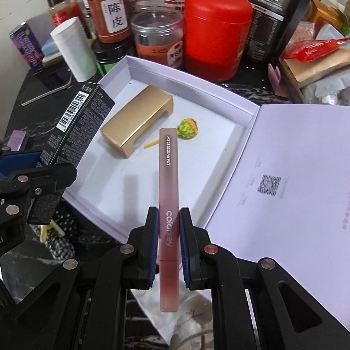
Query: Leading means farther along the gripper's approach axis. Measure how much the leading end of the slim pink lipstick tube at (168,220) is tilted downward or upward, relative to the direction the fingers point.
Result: 59° upward
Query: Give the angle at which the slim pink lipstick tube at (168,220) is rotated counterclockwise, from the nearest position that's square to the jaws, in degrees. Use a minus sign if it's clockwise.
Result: 1
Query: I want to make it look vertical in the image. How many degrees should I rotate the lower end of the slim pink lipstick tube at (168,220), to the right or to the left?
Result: 0°
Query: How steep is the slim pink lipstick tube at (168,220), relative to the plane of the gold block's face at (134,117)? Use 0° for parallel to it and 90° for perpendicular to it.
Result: 3°
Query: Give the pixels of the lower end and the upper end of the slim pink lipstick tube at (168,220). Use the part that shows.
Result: (169,311) and (168,128)
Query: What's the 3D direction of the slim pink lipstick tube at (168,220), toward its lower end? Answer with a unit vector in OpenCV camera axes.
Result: [0.01, 0.98, -0.21]
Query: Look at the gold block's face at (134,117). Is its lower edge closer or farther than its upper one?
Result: closer
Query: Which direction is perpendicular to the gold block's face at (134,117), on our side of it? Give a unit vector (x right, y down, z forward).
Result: [-0.01, -0.27, -0.96]
